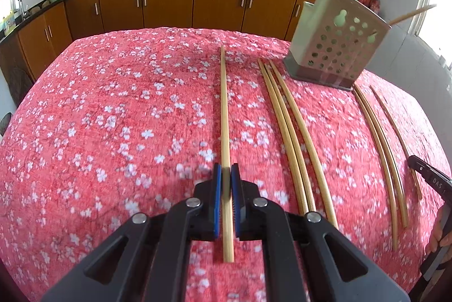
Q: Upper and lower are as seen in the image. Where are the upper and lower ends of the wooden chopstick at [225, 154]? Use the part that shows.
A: [222, 45] and [228, 262]
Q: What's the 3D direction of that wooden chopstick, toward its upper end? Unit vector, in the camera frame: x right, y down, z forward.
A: x=-0.03, y=-0.87, z=0.50
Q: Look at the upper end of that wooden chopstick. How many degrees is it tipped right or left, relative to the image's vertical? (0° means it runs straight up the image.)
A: left by 2°
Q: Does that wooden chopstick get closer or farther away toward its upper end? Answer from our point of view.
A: farther away
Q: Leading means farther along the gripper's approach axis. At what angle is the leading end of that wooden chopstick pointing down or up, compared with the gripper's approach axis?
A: up by 37°
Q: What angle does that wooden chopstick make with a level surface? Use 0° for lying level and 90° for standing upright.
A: 1°
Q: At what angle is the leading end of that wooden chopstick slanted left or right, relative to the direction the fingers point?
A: left by 1°
